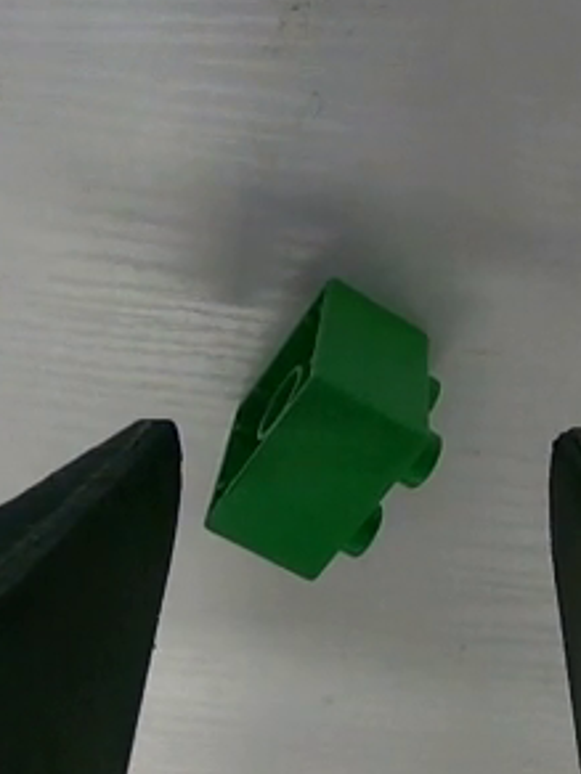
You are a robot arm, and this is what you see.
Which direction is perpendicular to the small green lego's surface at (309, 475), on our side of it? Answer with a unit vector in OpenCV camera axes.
(-0.12, 0.51, -0.85)
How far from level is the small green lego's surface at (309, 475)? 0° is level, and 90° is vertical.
1 degree
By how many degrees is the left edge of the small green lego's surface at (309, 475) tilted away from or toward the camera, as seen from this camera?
away by 7 degrees
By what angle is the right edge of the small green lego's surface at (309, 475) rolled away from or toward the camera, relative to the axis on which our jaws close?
toward by 2 degrees
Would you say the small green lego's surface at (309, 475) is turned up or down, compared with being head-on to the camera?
down
